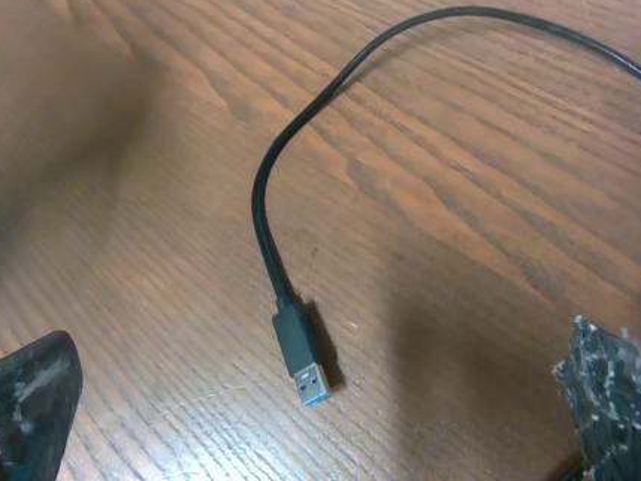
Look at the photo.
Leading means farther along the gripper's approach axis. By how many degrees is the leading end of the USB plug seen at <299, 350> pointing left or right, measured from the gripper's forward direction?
21 degrees left
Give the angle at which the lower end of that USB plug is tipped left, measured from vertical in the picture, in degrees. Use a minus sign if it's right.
-18
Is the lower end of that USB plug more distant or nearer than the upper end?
Nearer
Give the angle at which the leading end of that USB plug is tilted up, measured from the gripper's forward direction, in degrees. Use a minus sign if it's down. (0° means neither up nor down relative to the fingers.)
30
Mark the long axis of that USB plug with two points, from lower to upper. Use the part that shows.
<316, 403> and <283, 299>
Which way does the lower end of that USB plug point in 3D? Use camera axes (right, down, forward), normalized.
(0.32, 0.81, -0.50)
